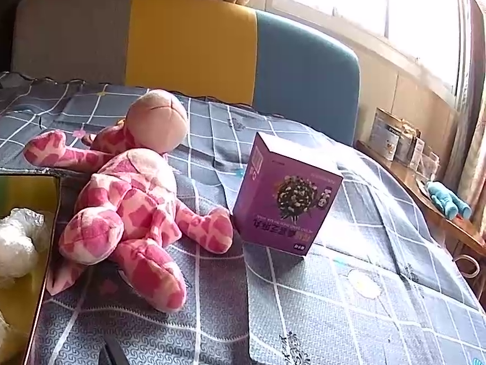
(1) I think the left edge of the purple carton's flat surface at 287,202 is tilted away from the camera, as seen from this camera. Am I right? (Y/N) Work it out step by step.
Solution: Normal (right, down, forward): (0.16, 0.45, -0.88)
Result: N
